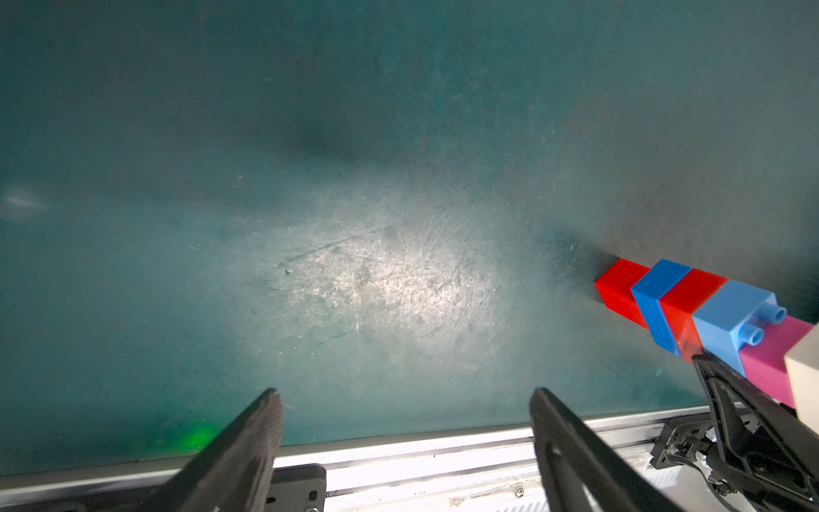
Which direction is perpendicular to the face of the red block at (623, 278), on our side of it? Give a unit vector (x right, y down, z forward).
x=-0.65, y=-0.67, z=-0.37
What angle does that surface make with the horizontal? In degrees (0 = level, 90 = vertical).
86 degrees.
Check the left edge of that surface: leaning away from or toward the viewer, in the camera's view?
Away.
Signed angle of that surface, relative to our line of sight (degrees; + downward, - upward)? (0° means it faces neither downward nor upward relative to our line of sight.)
-41
